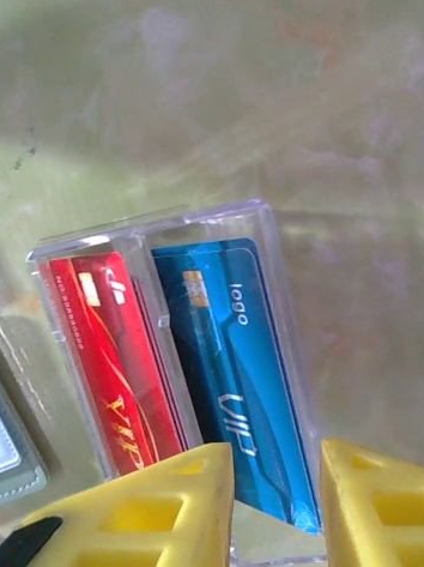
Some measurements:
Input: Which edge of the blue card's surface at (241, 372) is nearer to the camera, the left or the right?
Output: Right.
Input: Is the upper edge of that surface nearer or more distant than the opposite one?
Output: Nearer.
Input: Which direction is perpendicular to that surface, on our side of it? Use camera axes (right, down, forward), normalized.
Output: x=-0.70, y=0.30, z=-0.65
